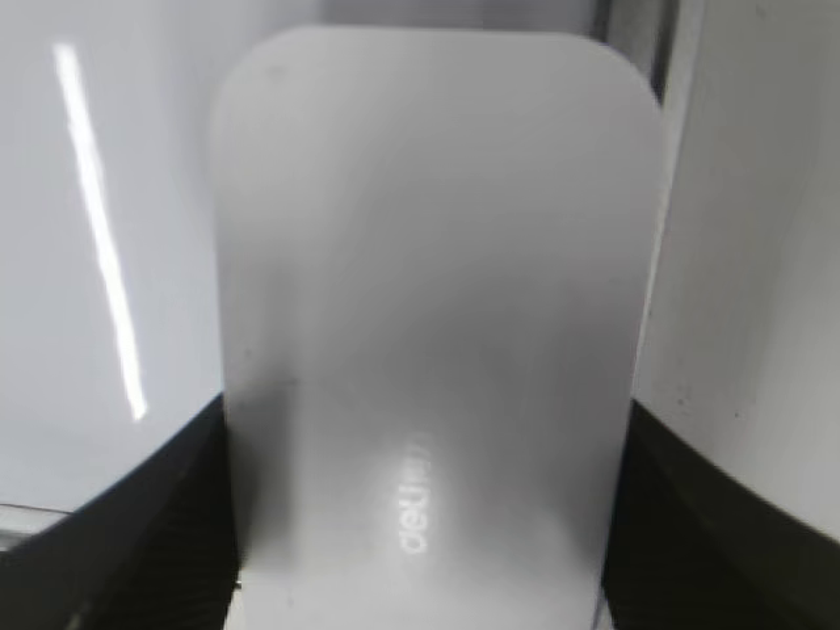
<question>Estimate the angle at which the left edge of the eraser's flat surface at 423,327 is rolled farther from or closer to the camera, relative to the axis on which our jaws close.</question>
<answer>farther by 4 degrees</answer>
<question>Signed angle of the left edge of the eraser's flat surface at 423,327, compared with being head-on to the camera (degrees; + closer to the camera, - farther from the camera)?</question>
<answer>-2</answer>
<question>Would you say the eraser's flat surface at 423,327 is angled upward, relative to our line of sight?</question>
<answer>nope</answer>
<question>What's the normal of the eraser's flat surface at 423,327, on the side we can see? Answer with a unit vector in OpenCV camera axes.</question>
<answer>[-0.05, 0.30, -0.95]</answer>
